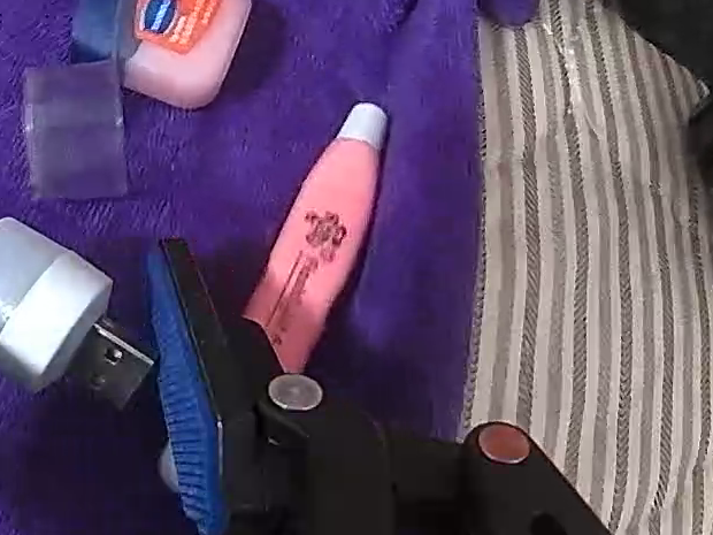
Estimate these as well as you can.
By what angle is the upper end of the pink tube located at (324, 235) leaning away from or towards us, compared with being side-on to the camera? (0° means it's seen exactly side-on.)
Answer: 27° away
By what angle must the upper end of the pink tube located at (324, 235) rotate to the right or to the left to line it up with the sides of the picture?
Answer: turn it 22° left
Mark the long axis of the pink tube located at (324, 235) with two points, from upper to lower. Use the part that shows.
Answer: (372, 104) and (269, 363)
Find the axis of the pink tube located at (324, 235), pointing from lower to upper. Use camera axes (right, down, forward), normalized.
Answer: x=0.31, y=-0.85, z=0.42
